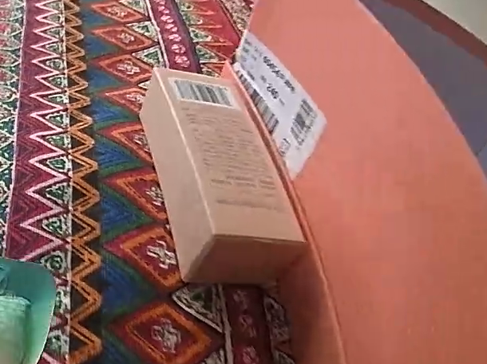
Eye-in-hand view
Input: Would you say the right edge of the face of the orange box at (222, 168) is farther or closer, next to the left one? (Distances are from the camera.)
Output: farther
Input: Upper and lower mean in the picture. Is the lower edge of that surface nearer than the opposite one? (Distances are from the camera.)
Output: yes
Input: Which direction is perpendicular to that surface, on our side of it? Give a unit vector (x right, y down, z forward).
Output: (0.44, -0.65, -0.62)
